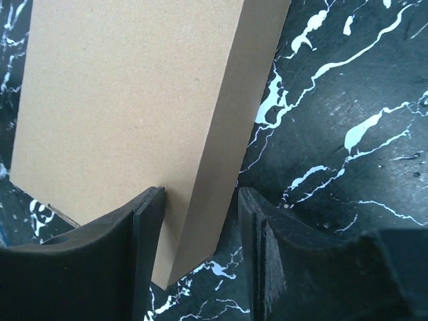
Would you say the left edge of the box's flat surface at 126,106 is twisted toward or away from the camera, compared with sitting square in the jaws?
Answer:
away
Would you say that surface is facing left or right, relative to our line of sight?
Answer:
left
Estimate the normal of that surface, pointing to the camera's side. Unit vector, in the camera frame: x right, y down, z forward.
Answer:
x=-0.45, y=0.03, z=-0.89
